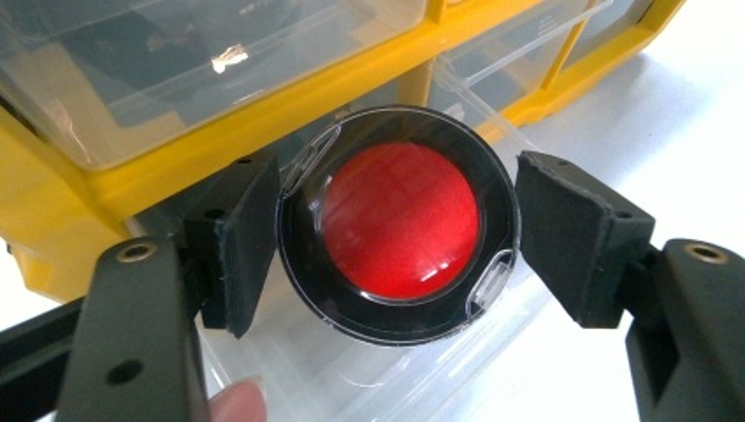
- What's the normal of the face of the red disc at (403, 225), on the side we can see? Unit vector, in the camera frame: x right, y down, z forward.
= (0.02, -0.14, -0.99)
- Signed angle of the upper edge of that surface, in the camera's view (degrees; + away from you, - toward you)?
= 6
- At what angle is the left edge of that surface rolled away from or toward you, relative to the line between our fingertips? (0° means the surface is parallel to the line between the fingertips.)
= toward by 1 degree
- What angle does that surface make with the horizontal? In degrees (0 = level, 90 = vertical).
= 22 degrees
